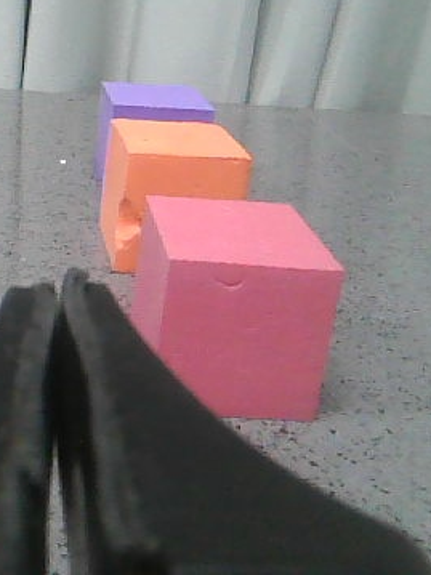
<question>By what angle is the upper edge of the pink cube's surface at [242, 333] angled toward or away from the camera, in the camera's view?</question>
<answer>Toward by 32 deg.</answer>
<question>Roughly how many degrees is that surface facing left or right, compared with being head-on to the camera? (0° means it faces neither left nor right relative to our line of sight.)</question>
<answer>Right by 13 deg.</answer>
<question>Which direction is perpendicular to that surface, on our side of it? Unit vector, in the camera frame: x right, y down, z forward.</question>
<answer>(0.17, 0.47, -0.87)</answer>
